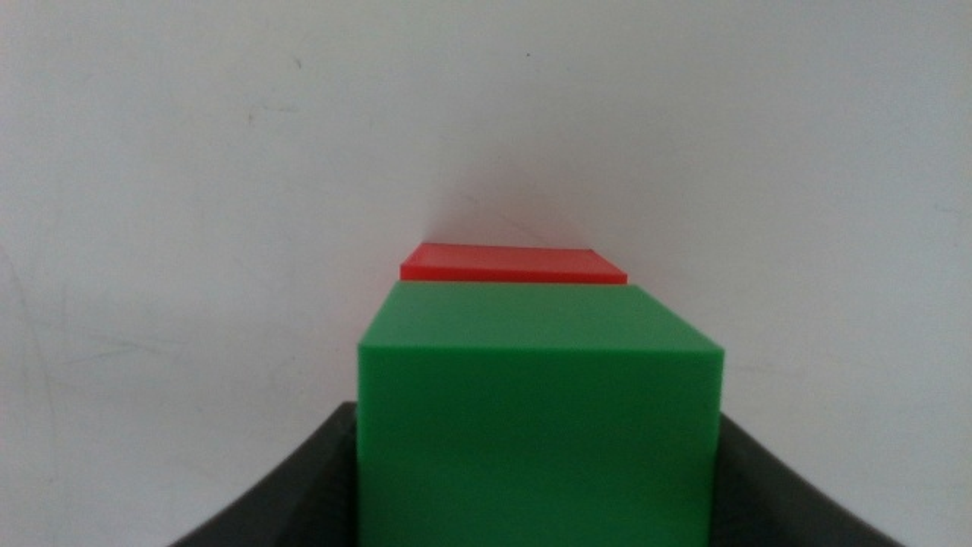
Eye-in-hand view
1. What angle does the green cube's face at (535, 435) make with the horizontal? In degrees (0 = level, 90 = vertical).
6 degrees
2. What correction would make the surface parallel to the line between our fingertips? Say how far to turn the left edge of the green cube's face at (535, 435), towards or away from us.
turn it away from us by 1 degree
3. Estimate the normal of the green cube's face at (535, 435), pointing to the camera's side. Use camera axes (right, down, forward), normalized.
(0.02, 0.06, -1.00)
